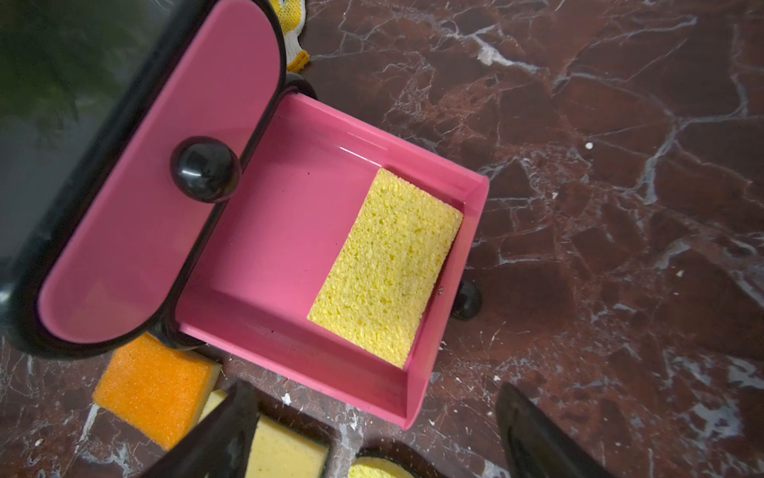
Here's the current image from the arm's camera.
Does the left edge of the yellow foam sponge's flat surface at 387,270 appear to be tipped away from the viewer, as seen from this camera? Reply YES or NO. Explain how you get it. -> Normal (right, down, forward): (0.12, -0.16, -0.98)
Result: NO
